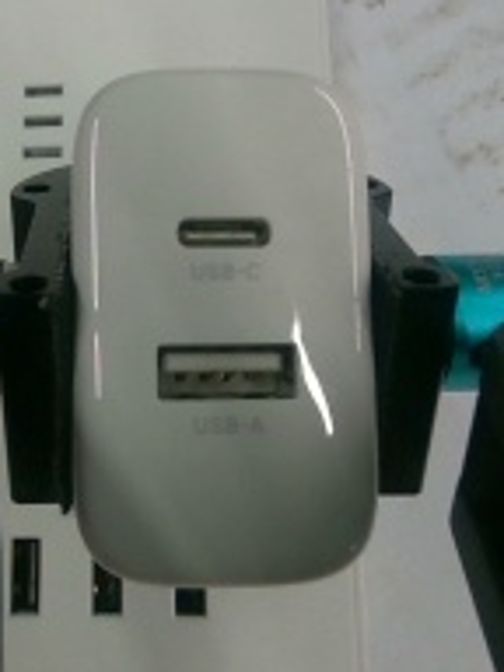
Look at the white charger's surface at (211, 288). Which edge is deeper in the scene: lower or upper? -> Upper
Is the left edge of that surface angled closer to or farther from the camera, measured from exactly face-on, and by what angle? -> 5 degrees closer
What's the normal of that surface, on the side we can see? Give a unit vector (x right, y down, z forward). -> x=0.13, y=-0.13, z=-0.98
